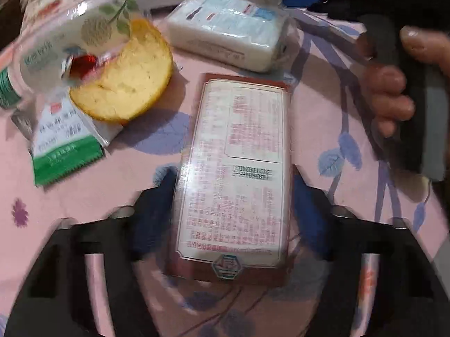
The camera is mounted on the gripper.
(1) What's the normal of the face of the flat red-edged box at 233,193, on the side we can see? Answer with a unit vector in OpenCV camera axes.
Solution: x=0.01, y=-0.29, z=-0.96
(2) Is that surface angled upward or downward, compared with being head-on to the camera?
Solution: up
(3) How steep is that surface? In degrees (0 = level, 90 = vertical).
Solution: 1 degree
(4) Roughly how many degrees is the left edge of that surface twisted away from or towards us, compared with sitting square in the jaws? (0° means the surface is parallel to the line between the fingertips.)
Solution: 2 degrees towards
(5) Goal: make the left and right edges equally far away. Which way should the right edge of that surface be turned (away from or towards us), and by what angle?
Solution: turn it 3 degrees towards us
